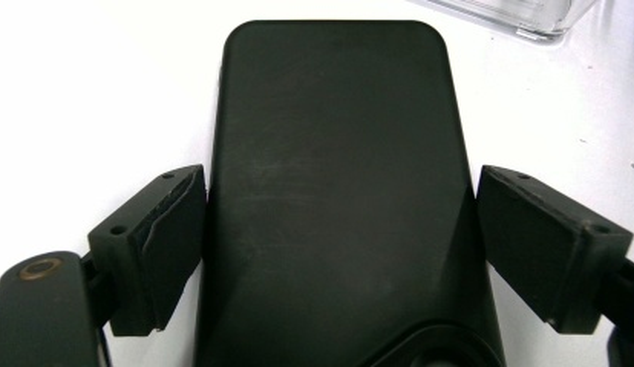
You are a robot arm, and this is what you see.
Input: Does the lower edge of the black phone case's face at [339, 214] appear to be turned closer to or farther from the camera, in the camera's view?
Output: Closer.
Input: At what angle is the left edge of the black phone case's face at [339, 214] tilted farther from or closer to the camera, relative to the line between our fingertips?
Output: 2° closer.
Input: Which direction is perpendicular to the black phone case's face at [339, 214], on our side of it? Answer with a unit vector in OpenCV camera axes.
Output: x=0.02, y=-0.29, z=-0.96
